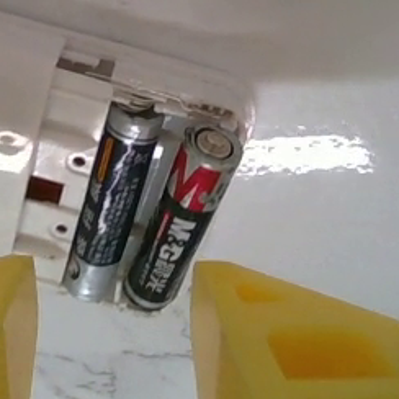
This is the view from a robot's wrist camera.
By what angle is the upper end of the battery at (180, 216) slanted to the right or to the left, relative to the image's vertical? 24 degrees to the right
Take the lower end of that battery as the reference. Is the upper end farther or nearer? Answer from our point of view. Nearer
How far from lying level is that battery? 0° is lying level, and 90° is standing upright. 3 degrees
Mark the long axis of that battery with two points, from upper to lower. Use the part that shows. (219, 128) and (140, 308)
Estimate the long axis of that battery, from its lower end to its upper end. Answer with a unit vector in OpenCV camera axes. [0.33, -0.70, -0.63]
